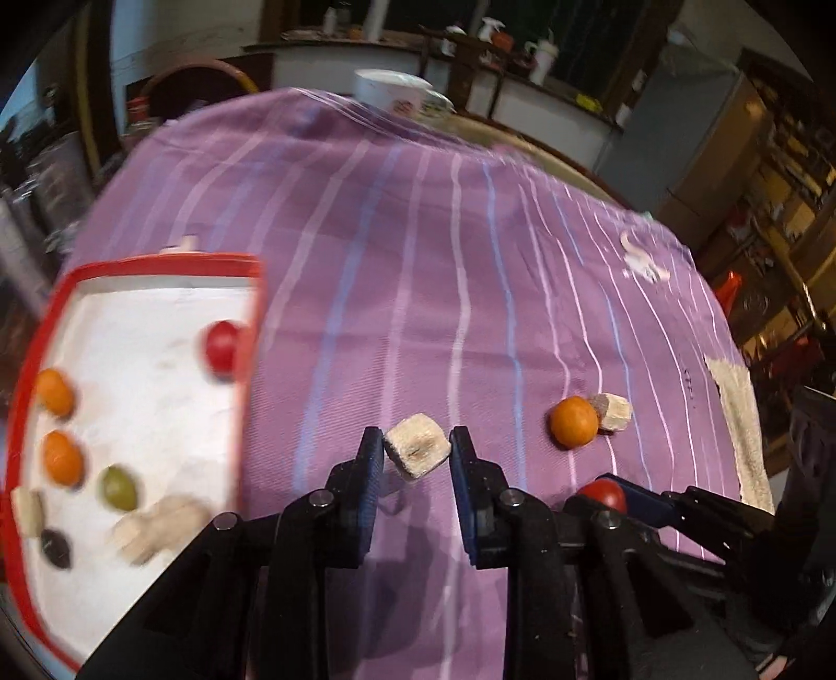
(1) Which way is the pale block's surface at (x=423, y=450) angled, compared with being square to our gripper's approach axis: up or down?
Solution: up
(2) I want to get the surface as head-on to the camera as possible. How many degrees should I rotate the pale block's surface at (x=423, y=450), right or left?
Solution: turn it 13° left
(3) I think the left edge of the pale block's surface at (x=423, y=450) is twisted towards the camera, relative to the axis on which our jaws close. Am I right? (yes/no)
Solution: yes
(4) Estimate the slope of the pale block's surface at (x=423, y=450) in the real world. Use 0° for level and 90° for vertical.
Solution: 17°
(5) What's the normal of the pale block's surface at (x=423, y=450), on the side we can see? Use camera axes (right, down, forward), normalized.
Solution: x=0.21, y=-0.28, z=-0.94
